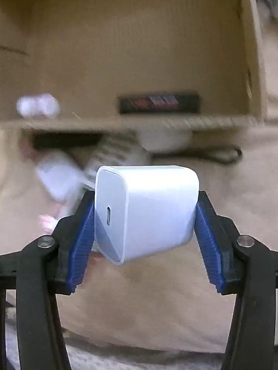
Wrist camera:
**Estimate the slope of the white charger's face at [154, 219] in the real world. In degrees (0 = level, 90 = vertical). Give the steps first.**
Normal (right, down, forward): [0.51, 0.18, -0.84]
Up: [-0.34, -0.10, -0.93]
Result: 53°

